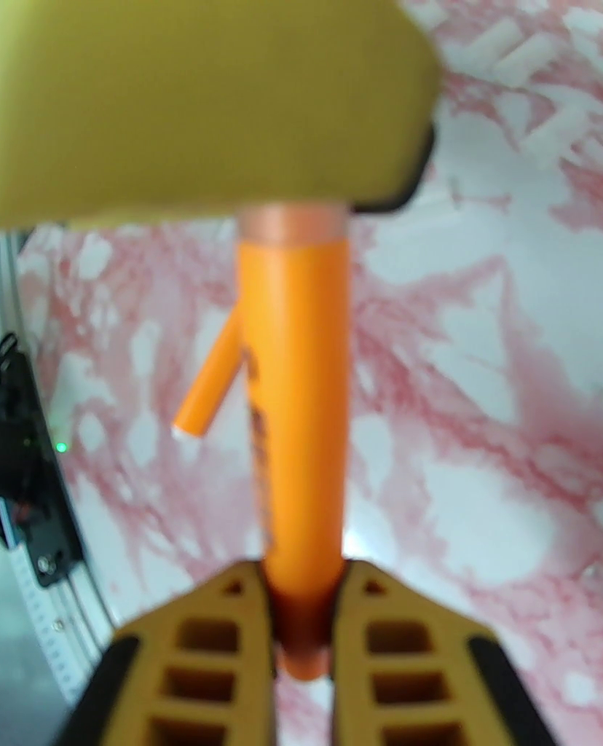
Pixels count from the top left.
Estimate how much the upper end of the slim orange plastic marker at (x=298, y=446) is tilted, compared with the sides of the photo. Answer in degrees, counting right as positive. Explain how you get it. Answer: Ends: upper (x=296, y=204); lower (x=303, y=680)
Result: -1
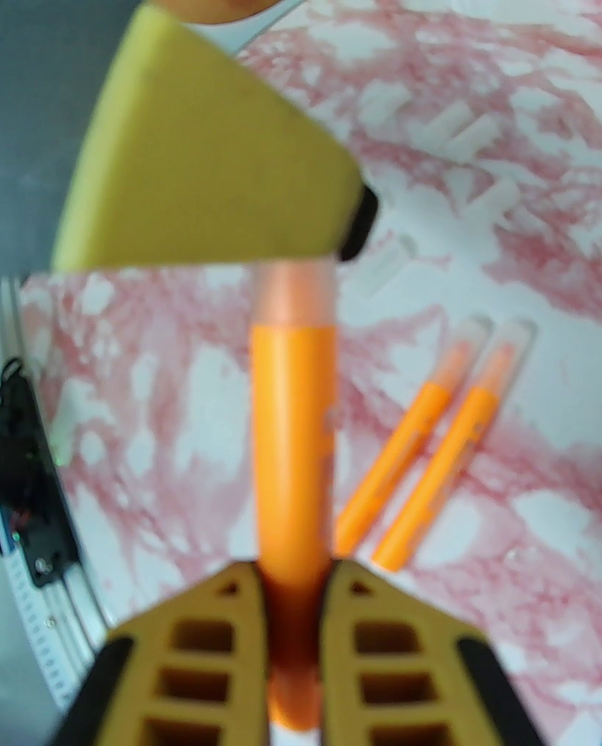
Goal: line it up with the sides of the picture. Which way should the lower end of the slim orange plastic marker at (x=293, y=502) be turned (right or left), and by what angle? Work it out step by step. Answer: Ends: lower (x=294, y=733); upper (x=293, y=258)
Result: 0°
